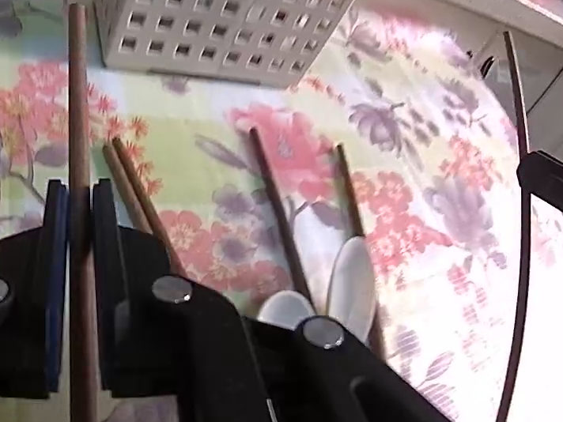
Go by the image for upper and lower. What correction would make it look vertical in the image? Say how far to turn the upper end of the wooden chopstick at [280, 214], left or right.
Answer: Turn it 17 degrees right
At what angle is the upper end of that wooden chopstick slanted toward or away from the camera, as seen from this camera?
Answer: 25 degrees away
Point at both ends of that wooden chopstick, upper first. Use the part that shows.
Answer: [251, 128] and [304, 300]
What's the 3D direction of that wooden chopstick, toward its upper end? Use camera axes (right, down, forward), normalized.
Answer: x=-0.29, y=-0.86, z=0.42
